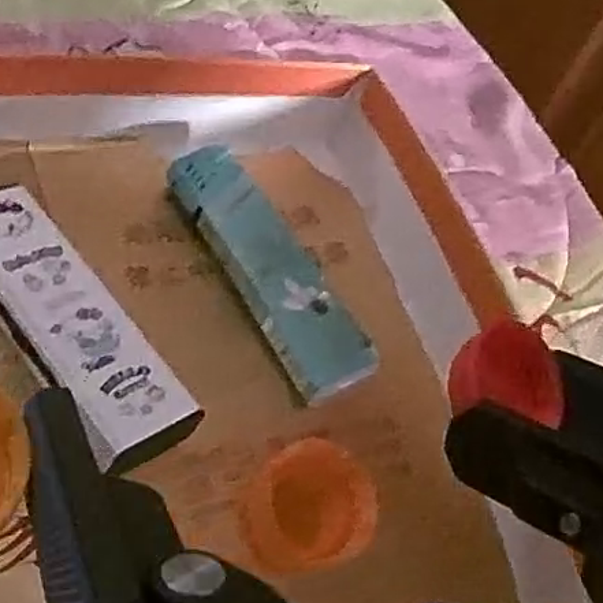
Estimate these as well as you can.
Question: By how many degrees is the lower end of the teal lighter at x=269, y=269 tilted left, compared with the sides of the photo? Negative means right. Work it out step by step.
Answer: Ends: lower x=345, y=392; upper x=189, y=148
Result: -33

